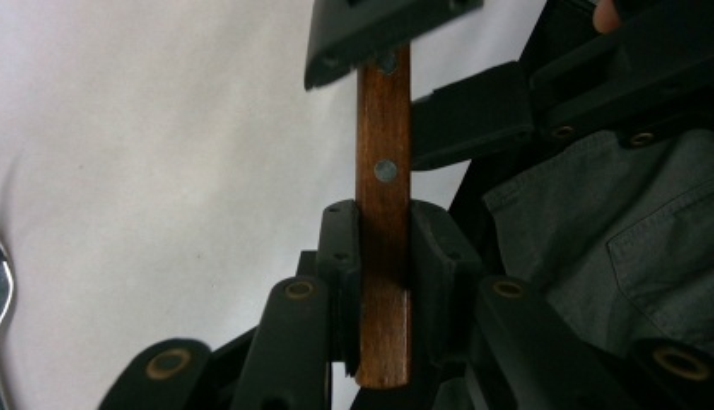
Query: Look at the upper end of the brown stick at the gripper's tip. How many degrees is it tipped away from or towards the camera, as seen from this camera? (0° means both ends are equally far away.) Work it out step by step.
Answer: Ends: upper [382, 48]; lower [386, 388]
Axis, lower to upper (right, down, forward): (-0.02, -1.00, -0.04)
Result: 5 deg towards.
